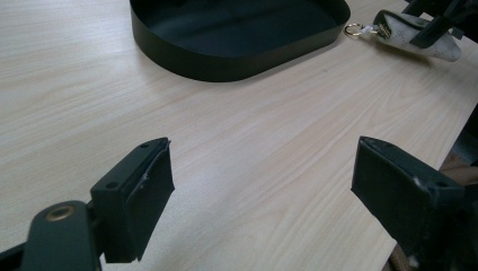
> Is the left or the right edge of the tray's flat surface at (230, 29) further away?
The right edge
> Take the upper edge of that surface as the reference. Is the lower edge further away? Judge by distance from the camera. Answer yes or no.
No
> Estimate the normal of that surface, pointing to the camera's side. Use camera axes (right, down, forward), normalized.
[0.25, -0.55, -0.80]
